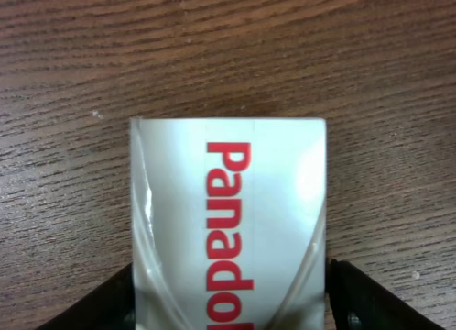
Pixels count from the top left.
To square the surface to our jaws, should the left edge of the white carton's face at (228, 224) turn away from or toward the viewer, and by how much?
turn it away from the viewer by 5 deg

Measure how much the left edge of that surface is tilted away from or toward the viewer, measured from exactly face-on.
toward by 1 deg

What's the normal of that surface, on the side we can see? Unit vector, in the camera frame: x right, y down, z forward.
(0.02, 0.07, -1.00)

